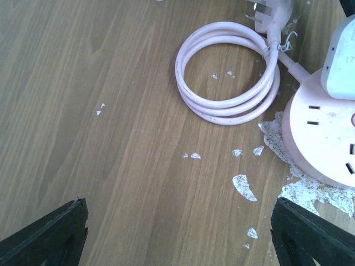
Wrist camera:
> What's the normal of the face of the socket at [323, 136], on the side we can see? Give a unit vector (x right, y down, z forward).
(-0.26, -0.21, -0.94)
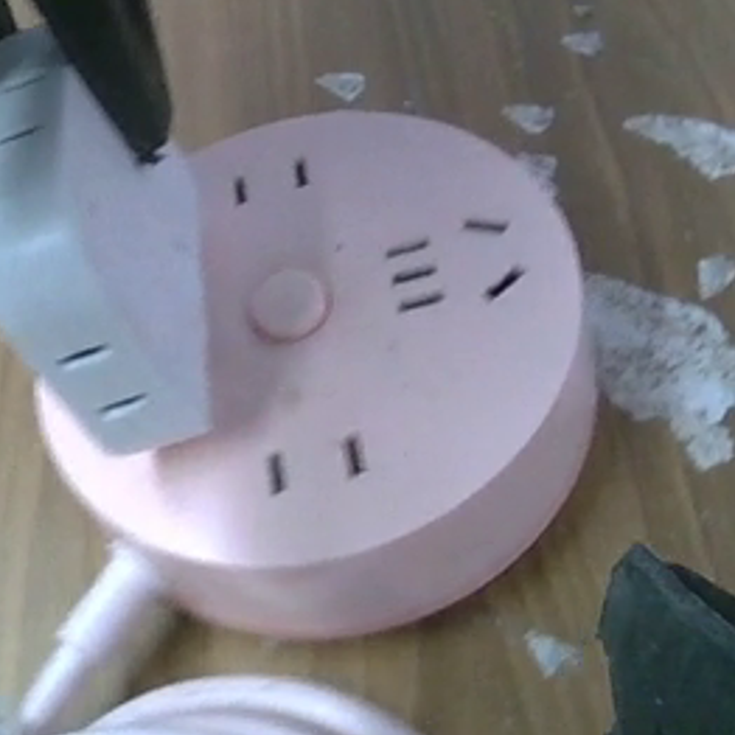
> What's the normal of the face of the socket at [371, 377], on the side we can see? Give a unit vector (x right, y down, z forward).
(-0.13, -0.53, -0.84)
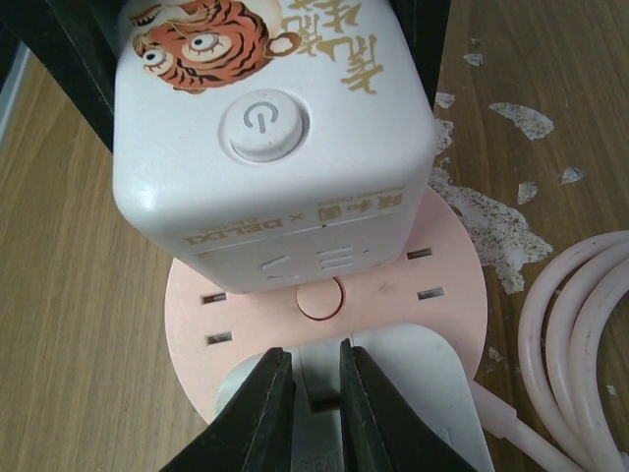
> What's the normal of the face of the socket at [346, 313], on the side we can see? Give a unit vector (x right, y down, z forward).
(-0.14, -0.37, -0.92)
